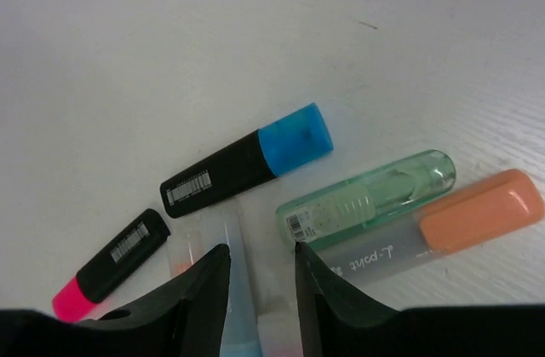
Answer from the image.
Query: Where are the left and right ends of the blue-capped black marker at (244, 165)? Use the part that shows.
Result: (162, 205) and (326, 126)
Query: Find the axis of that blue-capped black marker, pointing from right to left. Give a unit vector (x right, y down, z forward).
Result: [-0.85, 0.37, 0.38]
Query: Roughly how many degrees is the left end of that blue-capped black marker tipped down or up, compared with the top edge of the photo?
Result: down by 26 degrees
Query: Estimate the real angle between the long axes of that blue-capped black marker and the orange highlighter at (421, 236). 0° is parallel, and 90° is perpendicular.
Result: 8 degrees
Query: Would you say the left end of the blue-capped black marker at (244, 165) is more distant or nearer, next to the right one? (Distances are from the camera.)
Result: more distant
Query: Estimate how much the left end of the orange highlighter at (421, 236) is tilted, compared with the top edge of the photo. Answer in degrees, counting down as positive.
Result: 20
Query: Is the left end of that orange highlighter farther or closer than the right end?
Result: farther
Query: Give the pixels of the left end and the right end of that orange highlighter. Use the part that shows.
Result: (325, 270) and (539, 194)
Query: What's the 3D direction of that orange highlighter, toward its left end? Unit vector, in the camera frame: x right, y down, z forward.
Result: [-0.77, 0.43, 0.47]
